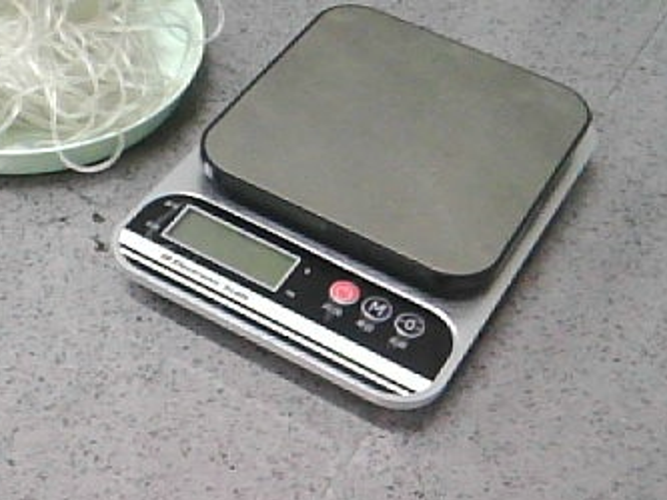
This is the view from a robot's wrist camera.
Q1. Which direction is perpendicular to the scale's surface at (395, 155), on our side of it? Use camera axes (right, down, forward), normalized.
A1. [0.17, -0.70, -0.70]

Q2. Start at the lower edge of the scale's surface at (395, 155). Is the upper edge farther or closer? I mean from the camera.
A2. farther

